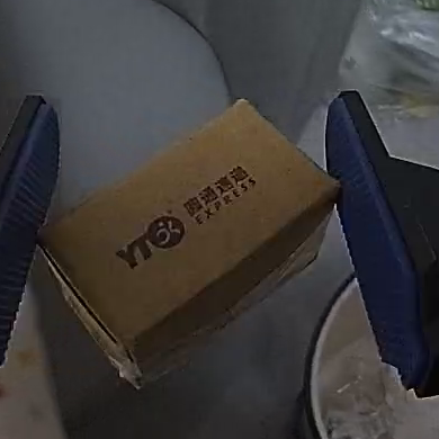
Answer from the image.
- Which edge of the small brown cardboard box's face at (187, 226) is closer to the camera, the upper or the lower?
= the lower edge
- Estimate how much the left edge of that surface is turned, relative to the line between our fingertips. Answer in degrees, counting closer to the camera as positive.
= 0
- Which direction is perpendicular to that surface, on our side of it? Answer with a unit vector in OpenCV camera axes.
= [0.04, -0.41, -0.91]
